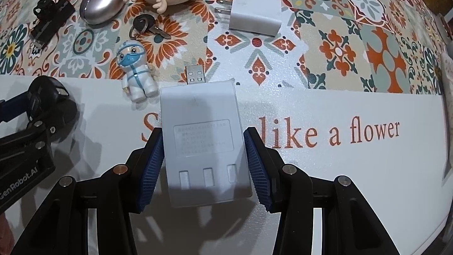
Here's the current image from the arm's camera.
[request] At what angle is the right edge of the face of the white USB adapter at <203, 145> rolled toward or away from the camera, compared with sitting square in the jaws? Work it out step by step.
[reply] Normal (right, down, forward): (0.09, -0.13, -0.99)
Line between the fingertips: (0.99, -0.01, 0.12)
Result: toward the camera by 1 degree
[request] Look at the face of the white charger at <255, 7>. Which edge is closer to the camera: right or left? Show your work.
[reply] Normal (right, down, forward): (0.11, -0.09, -0.99)
Result: the left edge
